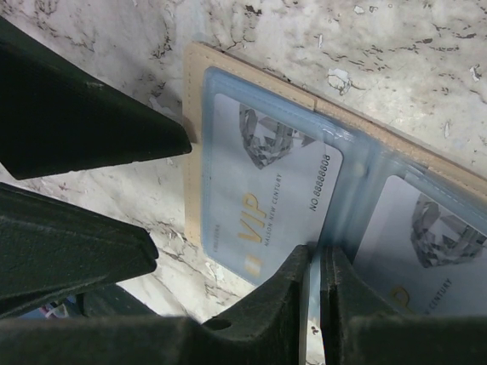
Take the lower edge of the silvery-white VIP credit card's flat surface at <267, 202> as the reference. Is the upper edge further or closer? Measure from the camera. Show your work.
Normal (right, down, forward): x=-0.64, y=0.37, z=-0.67
Result: closer
